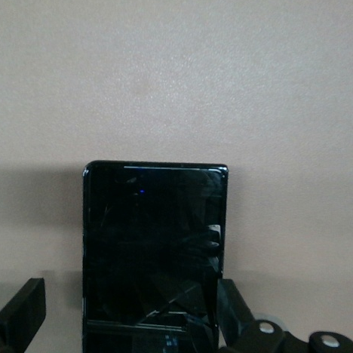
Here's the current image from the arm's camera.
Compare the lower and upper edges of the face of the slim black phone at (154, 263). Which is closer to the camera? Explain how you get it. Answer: Normal (right, down, forward): (0.10, 0.10, -0.99)
Result: upper
